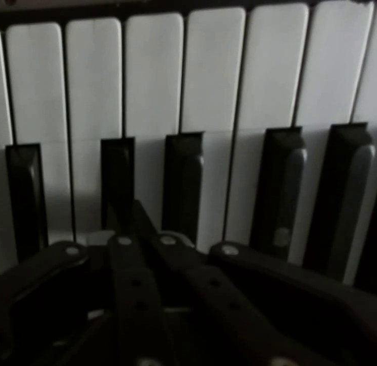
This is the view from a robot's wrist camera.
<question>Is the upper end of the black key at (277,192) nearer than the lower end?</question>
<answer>Yes</answer>
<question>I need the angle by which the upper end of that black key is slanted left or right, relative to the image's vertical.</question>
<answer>8 degrees right</answer>
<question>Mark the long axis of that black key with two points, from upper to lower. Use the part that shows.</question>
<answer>(286,127) and (269,256)</answer>
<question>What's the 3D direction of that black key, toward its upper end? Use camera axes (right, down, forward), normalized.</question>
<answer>x=0.05, y=-0.95, z=-0.32</answer>
